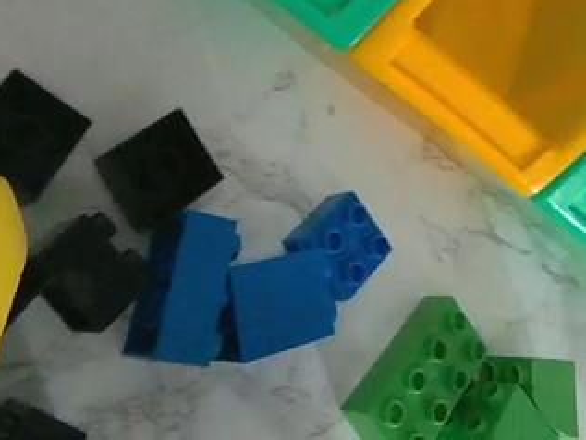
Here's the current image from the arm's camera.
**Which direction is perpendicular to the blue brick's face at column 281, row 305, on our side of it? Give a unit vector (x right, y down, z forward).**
(0.50, -0.10, -0.86)

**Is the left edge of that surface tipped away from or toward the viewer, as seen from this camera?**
Toward the viewer

